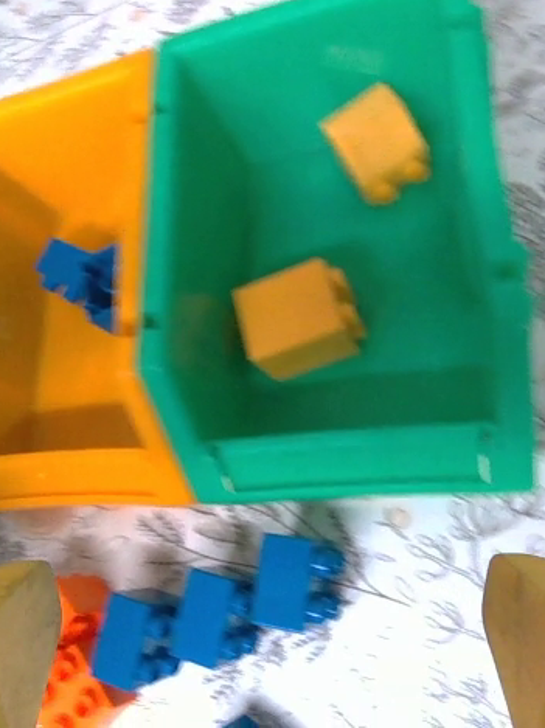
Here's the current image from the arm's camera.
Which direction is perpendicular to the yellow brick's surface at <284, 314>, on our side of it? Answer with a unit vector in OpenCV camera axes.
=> (-0.30, -0.27, -0.92)
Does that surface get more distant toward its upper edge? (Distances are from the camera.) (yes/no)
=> yes
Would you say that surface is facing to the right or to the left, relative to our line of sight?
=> to the left
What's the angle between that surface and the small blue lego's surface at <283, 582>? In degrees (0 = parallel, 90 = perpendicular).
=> 2 degrees
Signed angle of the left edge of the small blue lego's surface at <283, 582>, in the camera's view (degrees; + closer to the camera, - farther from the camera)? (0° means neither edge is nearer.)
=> -19
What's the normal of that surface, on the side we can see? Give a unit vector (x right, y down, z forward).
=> (-0.34, -0.27, -0.90)
